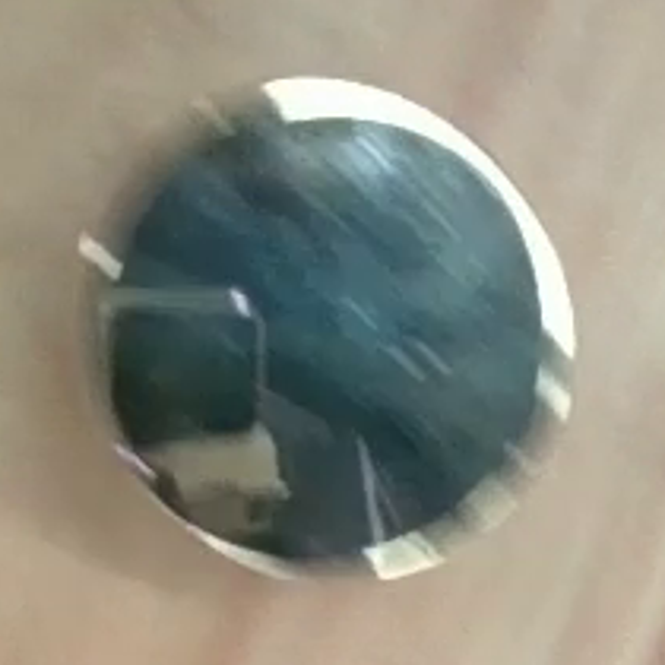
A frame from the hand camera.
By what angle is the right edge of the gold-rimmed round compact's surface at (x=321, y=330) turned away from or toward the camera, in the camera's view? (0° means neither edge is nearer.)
Away by 6 deg
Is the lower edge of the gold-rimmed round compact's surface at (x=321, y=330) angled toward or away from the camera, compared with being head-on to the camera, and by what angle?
Toward by 2 deg
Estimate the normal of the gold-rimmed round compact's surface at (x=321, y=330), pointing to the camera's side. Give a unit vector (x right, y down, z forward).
x=0.10, y=-0.04, z=-0.99
